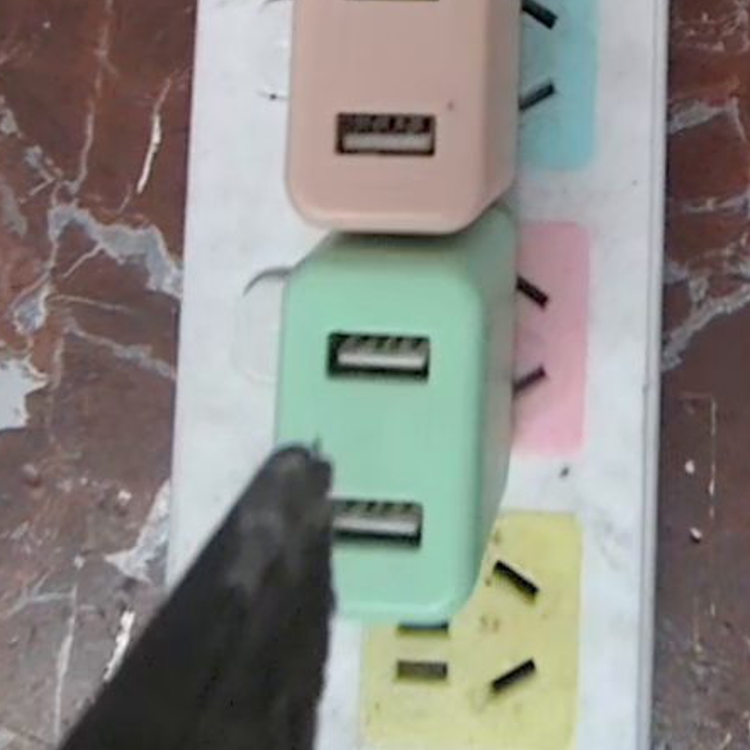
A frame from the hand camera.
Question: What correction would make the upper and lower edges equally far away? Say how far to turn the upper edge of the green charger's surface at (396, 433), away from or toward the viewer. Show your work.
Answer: Normal (right, down, forward): [-0.19, 0.31, -0.93]
Result: Turn it away from the viewer by 21 deg.

